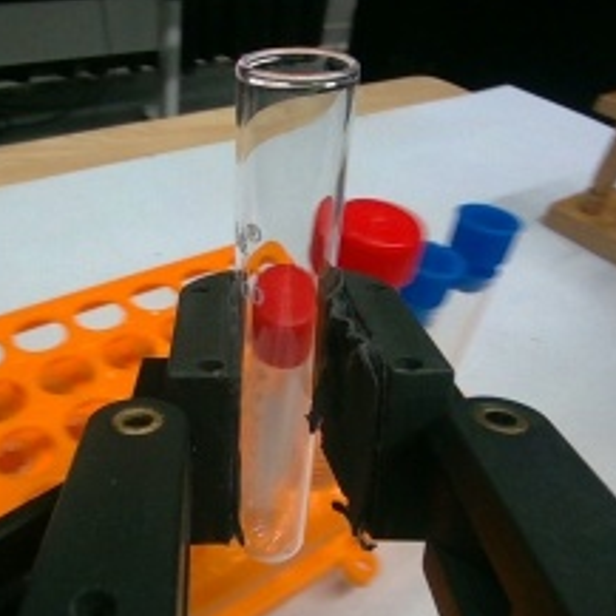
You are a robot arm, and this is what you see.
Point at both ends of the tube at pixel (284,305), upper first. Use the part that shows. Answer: (296,49) and (272,561)
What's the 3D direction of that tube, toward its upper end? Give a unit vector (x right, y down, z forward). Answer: (0.06, -0.83, -0.55)
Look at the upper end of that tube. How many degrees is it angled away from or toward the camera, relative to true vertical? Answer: away by 5°
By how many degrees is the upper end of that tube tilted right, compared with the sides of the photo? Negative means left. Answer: 3
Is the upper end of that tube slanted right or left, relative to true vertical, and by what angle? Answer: left by 7°
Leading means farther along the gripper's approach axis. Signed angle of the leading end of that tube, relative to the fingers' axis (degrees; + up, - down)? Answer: -74
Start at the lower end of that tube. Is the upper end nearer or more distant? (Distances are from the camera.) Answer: nearer
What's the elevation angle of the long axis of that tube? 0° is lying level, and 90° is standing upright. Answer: 82°
